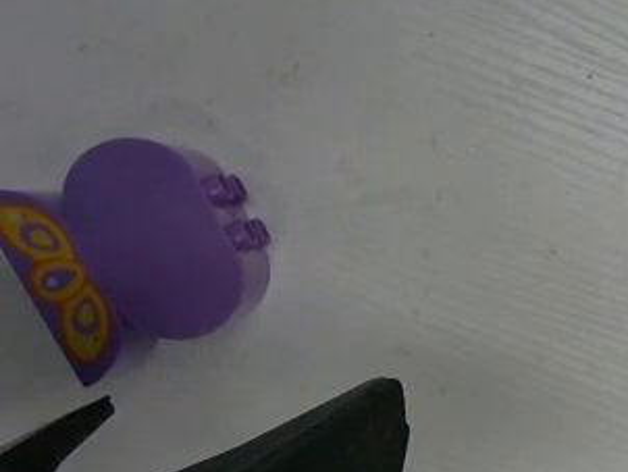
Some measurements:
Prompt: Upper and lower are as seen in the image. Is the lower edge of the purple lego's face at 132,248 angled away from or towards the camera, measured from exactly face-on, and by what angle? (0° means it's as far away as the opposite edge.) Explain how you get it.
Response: Normal (right, down, forward): (-0.19, 0.05, -0.98)
Result: Away by 4°.

